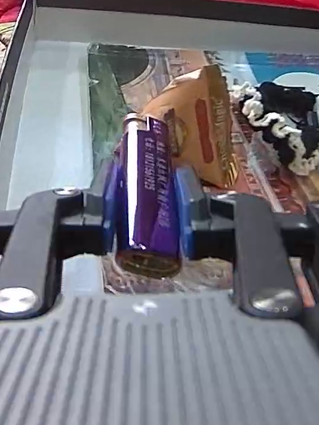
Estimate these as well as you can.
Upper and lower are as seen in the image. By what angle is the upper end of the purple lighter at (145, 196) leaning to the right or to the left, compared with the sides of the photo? left by 1 degree
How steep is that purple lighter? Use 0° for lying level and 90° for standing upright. 7 degrees
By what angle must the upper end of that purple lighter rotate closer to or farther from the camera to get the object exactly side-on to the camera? turn it closer to the camera by 44 degrees
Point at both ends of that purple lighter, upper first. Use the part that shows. (143, 113) and (147, 278)
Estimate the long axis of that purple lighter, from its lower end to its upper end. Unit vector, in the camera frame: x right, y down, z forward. [-0.04, -0.77, 0.64]
